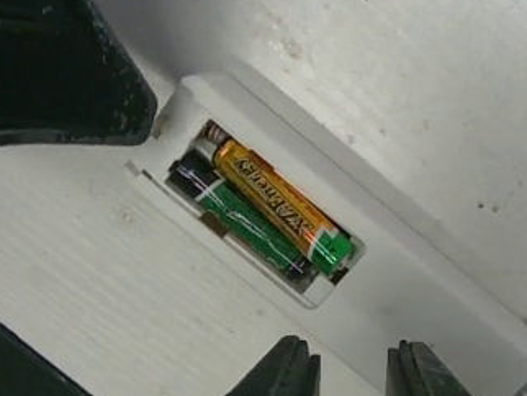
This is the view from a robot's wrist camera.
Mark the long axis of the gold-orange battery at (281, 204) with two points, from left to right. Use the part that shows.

(217, 144) and (344, 262)

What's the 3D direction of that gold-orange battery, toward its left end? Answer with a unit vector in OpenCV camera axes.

[-0.72, -0.67, 0.18]

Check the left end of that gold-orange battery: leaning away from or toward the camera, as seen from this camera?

Away.

